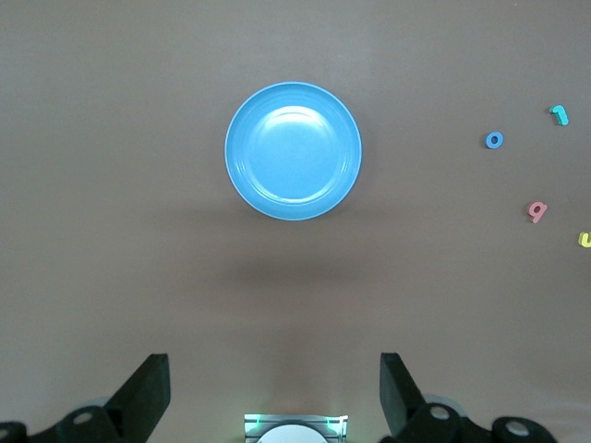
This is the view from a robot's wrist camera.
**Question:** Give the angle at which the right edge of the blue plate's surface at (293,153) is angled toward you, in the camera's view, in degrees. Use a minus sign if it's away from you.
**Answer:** 1

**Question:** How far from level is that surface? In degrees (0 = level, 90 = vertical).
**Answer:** 1 degree

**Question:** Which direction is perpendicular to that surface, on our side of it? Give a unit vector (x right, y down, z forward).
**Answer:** (-0.01, 0.24, -0.97)

